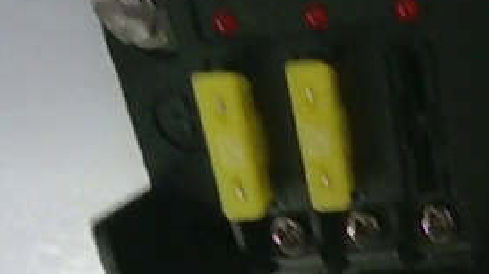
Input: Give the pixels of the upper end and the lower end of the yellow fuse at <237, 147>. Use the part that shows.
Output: <216, 70> and <256, 219>
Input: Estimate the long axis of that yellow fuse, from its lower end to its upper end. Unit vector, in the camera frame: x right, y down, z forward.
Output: (-0.20, -0.98, -0.04)
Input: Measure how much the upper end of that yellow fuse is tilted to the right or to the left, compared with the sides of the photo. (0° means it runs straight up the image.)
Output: Left by 15 degrees.
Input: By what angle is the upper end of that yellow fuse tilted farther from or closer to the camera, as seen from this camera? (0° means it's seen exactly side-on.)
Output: Closer by 3 degrees.
